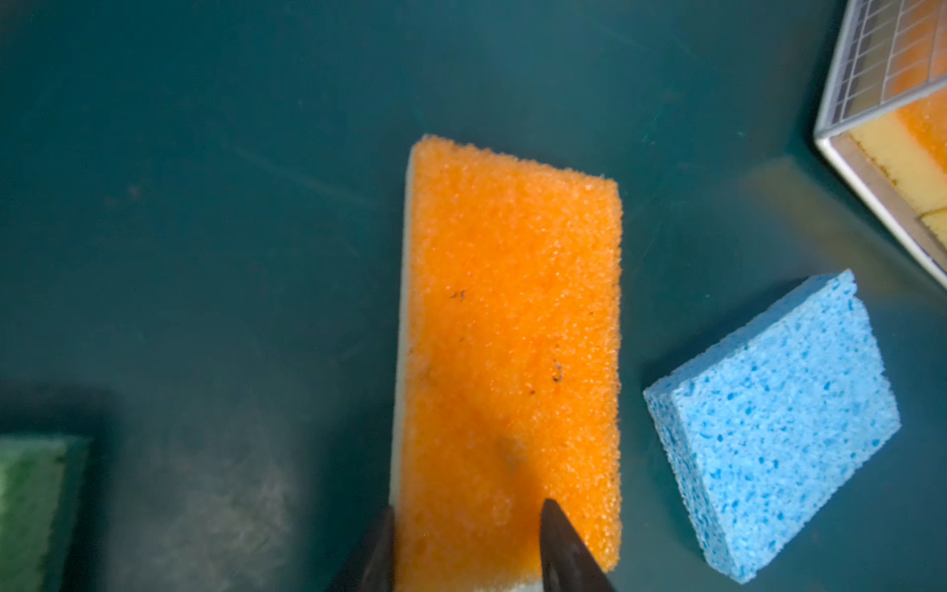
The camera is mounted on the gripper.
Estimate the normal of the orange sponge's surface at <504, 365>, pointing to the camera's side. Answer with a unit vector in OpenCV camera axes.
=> (0.34, -0.16, -0.93)
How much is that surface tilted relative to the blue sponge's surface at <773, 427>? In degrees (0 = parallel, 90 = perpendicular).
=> 2 degrees
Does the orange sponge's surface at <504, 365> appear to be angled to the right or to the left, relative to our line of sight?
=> right
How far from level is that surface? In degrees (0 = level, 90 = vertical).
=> 2 degrees
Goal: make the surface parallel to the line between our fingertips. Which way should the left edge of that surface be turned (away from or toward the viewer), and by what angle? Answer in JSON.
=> {"turn": "away", "degrees": 18}
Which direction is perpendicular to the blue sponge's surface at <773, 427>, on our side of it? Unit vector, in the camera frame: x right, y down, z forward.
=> (0.31, -0.14, -0.94)
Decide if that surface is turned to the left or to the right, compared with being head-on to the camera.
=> right
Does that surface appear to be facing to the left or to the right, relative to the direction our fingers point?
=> right
